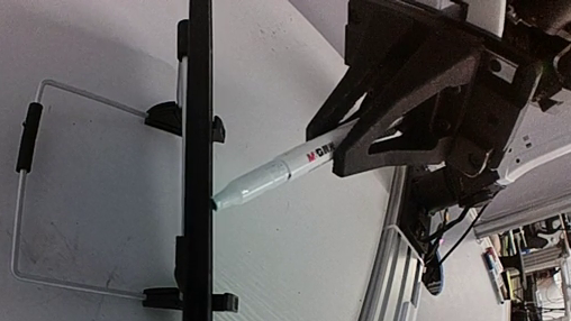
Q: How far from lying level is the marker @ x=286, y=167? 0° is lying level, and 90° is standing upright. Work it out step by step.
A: Ends: left x=214, y=207; right x=359, y=128
Axis, right to left (right, down, forward): x=-0.71, y=0.38, z=-0.59
Up: x=0.67, y=-0.43, z=-0.61
Result: 17°
